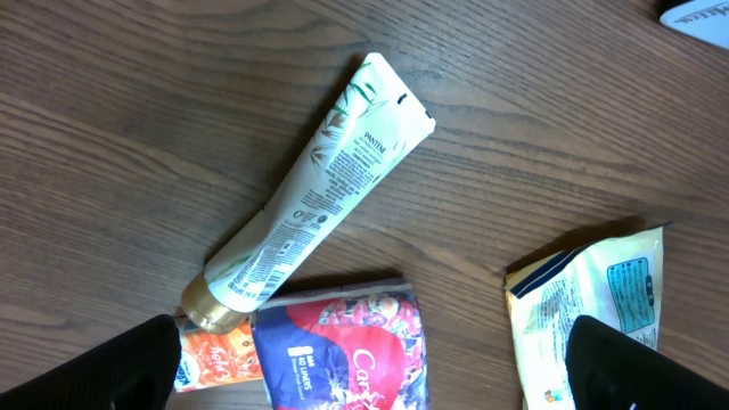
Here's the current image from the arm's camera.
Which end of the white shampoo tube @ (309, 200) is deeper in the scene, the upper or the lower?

lower

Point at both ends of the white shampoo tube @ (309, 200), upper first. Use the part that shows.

(412, 84) and (199, 325)

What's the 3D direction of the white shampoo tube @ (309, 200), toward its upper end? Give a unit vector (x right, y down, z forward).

[0.67, -0.74, -0.09]

